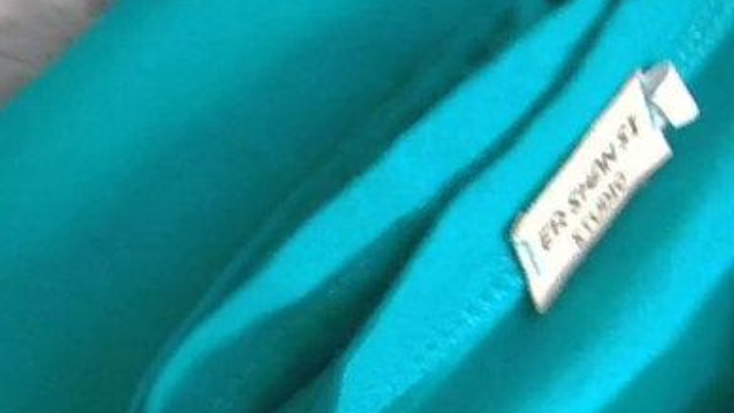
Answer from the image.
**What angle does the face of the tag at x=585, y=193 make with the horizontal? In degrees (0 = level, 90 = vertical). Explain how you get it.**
Normal (right, down, forward): x=0.69, y=-0.01, z=-0.72
Up: x=0.70, y=-0.01, z=-0.71
Result: 1 degree

